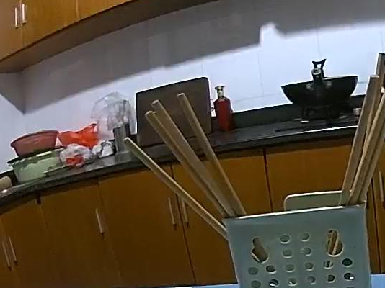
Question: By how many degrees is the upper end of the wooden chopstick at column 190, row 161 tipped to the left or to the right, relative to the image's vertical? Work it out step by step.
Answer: Ends: upper column 151, row 104; lower column 231, row 217
Result: Left by 35 degrees

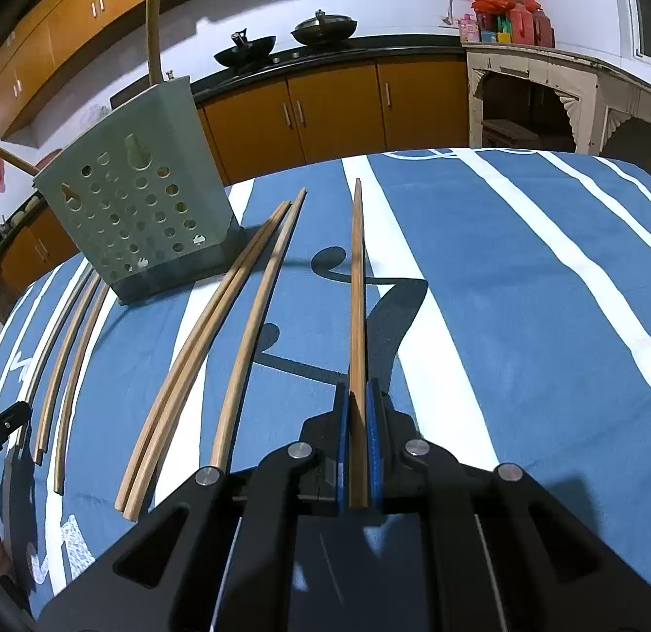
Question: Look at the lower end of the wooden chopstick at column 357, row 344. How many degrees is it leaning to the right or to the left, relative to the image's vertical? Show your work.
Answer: Ends: lower column 358, row 508; upper column 357, row 179
Result: 0 degrees

